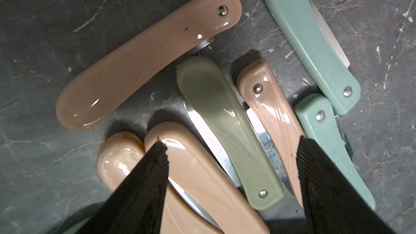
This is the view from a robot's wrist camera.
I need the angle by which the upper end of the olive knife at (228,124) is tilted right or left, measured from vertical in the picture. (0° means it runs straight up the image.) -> left by 30 degrees
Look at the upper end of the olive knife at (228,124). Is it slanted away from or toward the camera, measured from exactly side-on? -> toward
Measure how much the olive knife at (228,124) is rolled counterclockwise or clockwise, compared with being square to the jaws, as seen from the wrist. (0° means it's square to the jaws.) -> counterclockwise by 27 degrees
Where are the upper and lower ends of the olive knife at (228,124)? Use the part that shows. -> (190,57) and (274,205)
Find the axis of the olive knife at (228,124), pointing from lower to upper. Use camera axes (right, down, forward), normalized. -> (-0.49, -0.72, -0.49)
